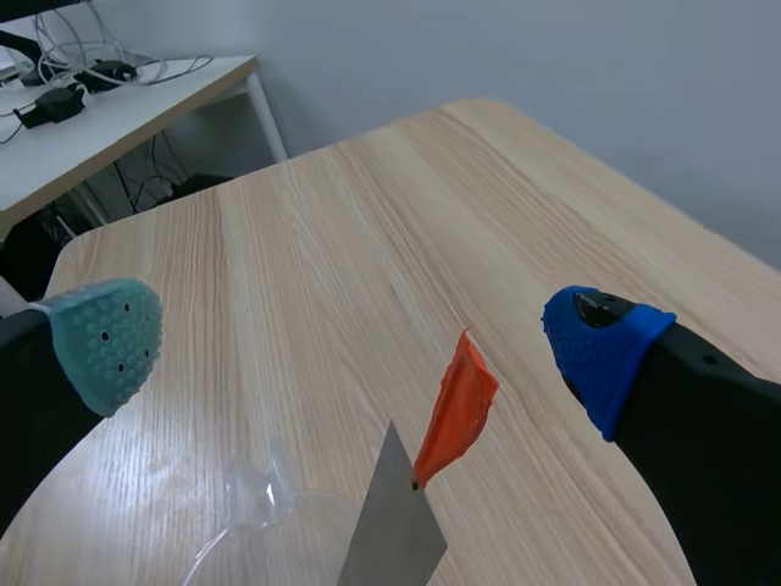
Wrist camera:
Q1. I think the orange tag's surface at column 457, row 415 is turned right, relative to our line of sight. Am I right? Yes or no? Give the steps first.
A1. Normal (right, down, forward): [-0.88, 0.01, -0.48]
Result: No.

